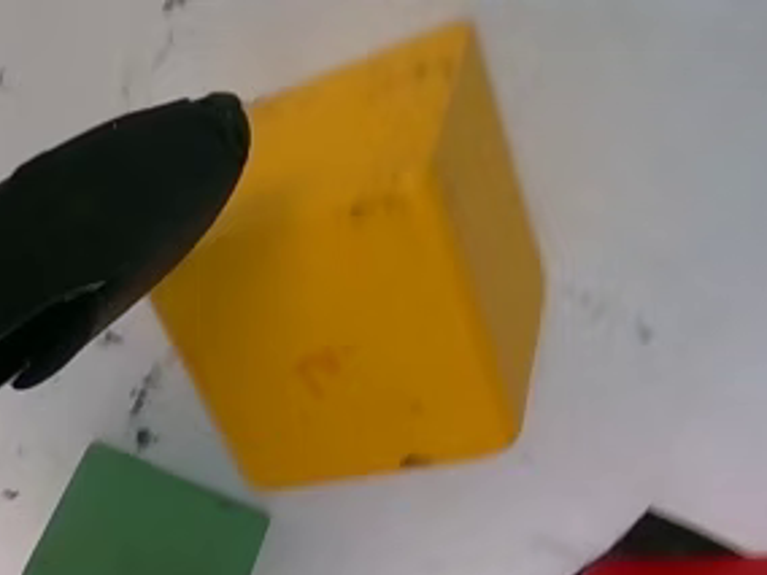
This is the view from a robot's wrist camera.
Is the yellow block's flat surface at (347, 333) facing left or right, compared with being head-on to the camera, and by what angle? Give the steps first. Normal (right, down, forward): x=-0.16, y=0.52, z=-0.84
Result: Left by 13 deg
